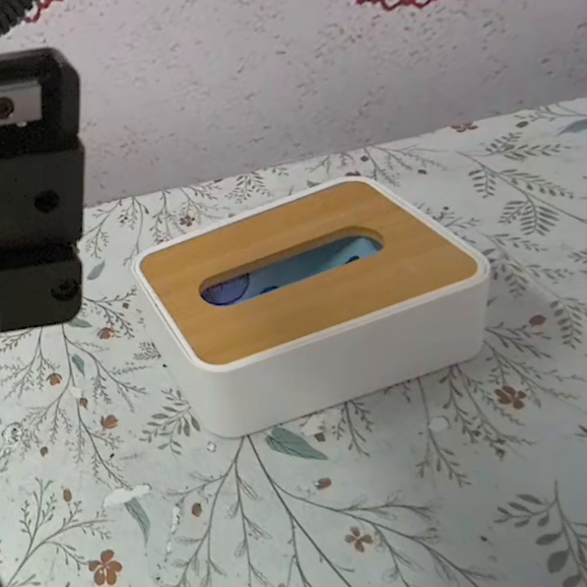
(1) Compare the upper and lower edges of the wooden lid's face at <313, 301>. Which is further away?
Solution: upper
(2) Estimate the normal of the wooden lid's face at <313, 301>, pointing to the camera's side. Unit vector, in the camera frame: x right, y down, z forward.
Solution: x=-0.03, y=-0.74, z=-0.67
